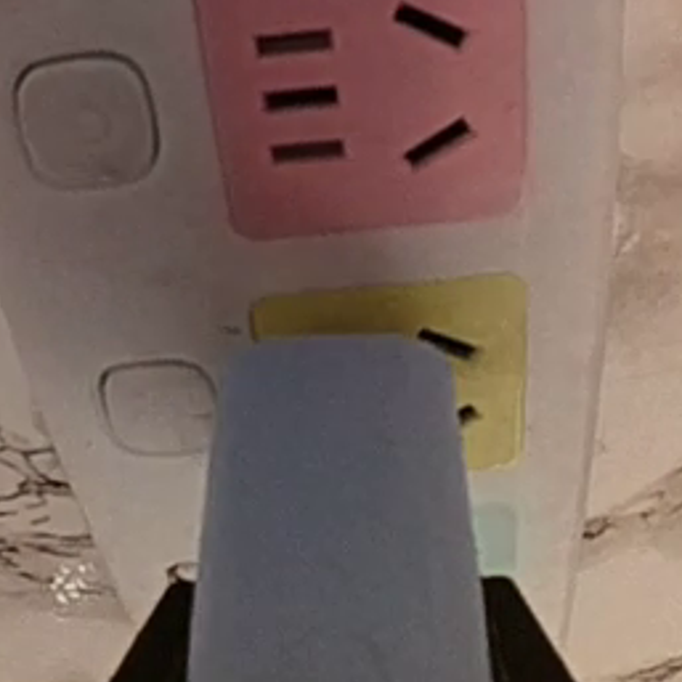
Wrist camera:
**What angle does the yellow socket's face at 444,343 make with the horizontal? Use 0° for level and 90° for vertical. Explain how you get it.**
Normal (right, down, forward): x=0.04, y=0.62, z=-0.78
Up: x=0.03, y=0.62, z=-0.78
Result: 1 deg.

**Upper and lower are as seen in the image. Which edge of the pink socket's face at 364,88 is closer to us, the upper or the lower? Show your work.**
Normal (right, down, forward): x=0.04, y=0.63, z=-0.77
Result: Upper.

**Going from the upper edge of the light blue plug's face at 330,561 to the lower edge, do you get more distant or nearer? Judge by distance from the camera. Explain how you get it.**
Normal (right, down, forward): x=-0.01, y=-0.72, z=-0.69
Result: Nearer.

